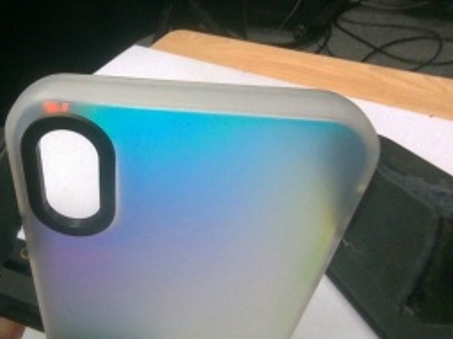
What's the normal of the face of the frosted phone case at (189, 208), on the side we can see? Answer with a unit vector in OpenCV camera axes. [0.14, 0.58, -0.81]
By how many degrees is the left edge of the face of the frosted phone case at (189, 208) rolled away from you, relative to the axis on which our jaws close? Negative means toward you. 3
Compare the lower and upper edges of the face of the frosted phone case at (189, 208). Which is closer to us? The upper edge
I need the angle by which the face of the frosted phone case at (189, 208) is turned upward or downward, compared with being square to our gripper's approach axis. Downward by 11°
